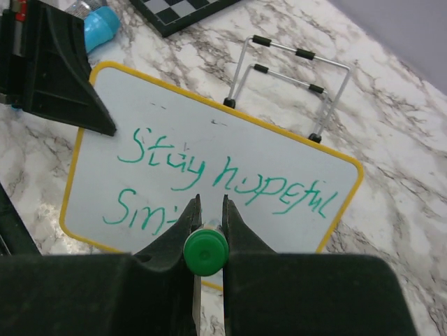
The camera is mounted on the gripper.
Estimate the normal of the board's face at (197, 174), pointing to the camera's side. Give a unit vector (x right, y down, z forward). x=-0.04, y=0.30, z=-0.95
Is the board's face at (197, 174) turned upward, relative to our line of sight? no
